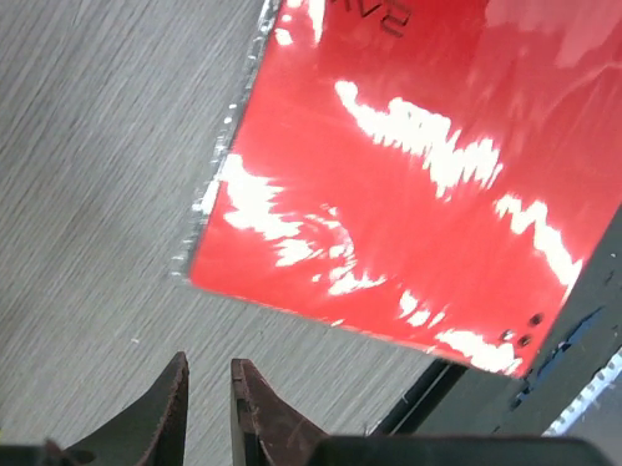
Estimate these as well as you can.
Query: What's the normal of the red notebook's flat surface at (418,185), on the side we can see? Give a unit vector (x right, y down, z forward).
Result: (0.36, 0.24, -0.90)
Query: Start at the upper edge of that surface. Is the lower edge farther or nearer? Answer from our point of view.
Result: Farther.
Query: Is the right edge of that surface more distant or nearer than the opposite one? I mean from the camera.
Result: More distant.
